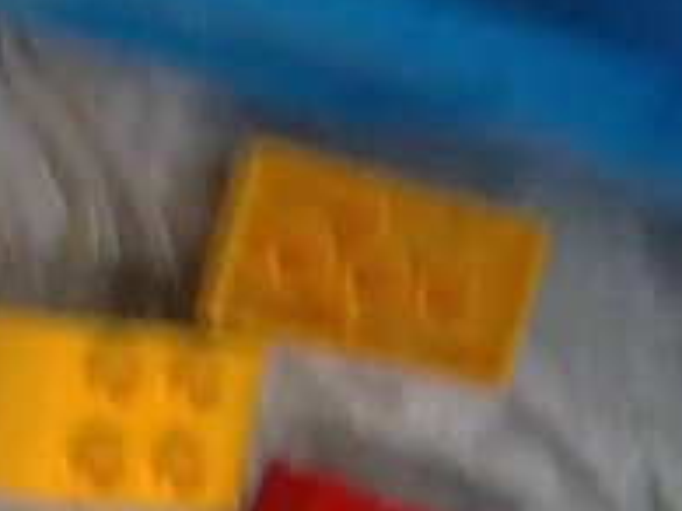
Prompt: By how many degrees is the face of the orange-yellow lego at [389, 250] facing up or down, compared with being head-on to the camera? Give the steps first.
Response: Normal (right, down, forward): (0.58, 0.14, -0.80)
Result: 10 degrees down

